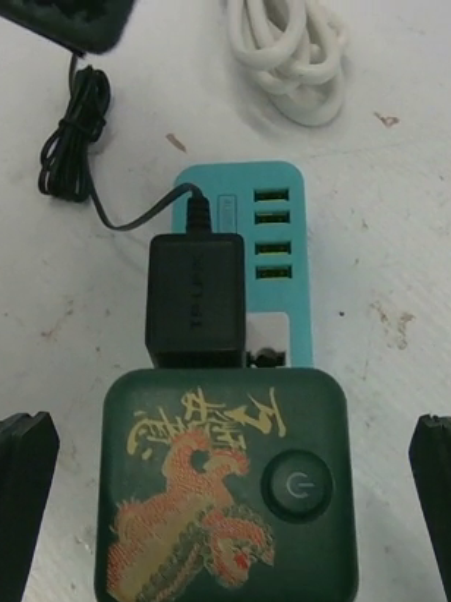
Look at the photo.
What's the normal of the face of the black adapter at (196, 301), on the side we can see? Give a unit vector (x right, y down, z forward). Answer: (-0.02, -0.44, -0.90)
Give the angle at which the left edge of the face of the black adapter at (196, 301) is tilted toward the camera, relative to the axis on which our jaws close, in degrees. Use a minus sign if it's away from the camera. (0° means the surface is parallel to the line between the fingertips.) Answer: 0
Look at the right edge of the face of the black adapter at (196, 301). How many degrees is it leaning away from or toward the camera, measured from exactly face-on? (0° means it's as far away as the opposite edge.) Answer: Toward the camera by 4 degrees
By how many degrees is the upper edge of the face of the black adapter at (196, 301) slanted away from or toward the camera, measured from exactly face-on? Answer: Away from the camera by 26 degrees
